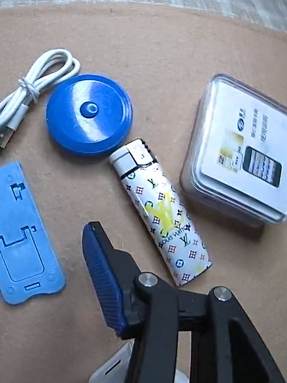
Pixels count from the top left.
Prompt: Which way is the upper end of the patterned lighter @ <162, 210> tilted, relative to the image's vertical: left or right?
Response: left

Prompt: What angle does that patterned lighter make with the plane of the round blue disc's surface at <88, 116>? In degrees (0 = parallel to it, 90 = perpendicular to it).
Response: 2°

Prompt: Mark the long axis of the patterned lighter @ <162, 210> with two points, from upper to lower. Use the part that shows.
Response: <124, 145> and <195, 277>

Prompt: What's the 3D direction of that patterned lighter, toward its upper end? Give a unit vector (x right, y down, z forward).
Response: x=-0.51, y=-0.86, z=0.06

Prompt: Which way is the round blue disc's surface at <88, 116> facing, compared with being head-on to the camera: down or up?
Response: up

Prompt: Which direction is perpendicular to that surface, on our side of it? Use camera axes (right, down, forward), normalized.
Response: x=0.18, y=-0.12, z=-0.98

